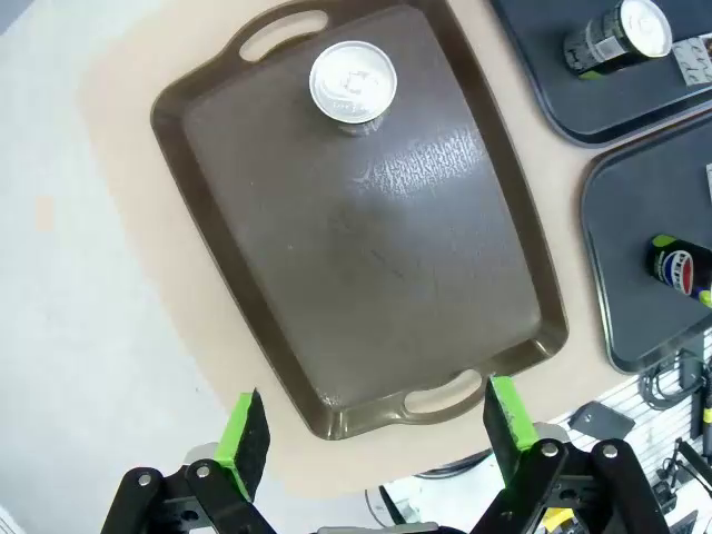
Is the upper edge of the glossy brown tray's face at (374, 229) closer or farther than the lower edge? Closer
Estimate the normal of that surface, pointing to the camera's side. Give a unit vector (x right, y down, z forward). [-0.03, 0.27, -0.96]
